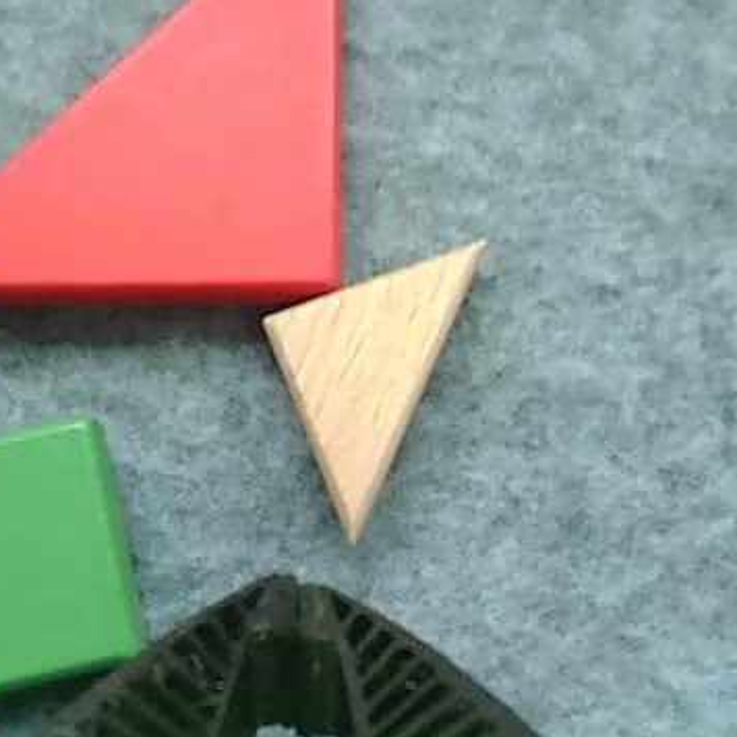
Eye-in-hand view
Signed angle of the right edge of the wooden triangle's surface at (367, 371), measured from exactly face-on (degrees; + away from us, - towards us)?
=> 0
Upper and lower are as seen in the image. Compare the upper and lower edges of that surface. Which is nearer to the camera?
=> Lower.
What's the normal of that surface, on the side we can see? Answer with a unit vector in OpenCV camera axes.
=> [0.01, -0.22, -0.98]
